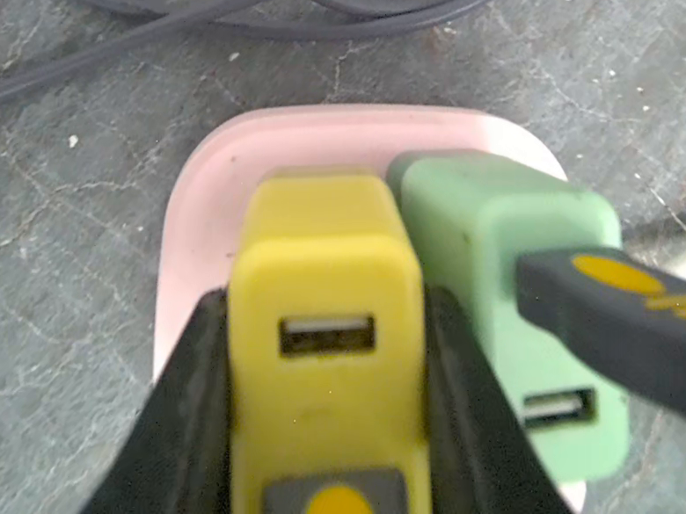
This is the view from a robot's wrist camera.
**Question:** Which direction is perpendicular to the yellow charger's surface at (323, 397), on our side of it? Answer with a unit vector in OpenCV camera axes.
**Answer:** [0.09, 0.31, -0.95]

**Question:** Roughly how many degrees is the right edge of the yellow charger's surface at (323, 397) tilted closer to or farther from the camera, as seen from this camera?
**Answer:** 4 degrees farther from the camera.

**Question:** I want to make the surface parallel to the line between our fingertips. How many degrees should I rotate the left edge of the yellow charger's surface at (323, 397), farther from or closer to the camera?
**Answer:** Turn it 4 degrees farther from the camera.

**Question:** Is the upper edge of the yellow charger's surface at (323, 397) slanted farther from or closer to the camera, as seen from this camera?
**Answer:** Closer to the camera.

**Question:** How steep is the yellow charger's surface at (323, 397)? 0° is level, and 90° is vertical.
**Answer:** 3 degrees.

